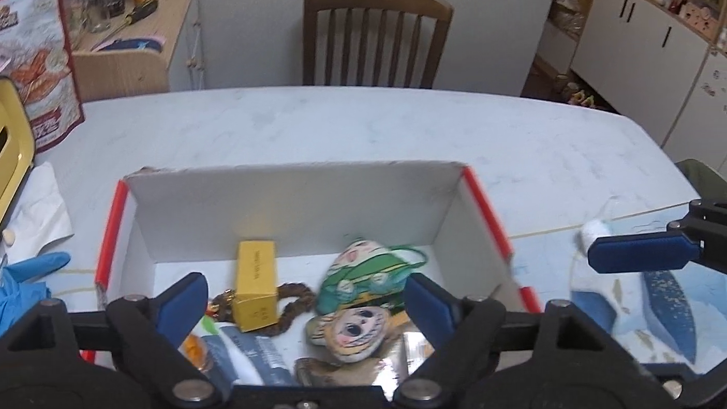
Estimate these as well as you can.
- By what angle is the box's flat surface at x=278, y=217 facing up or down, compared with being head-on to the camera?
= down by 46°
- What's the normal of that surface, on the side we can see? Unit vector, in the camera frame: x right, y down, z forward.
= (0.23, 0.69, -0.69)
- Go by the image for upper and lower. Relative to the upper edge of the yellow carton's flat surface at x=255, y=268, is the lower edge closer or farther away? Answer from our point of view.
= closer
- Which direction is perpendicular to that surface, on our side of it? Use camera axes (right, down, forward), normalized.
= (0.14, -0.87, -0.47)
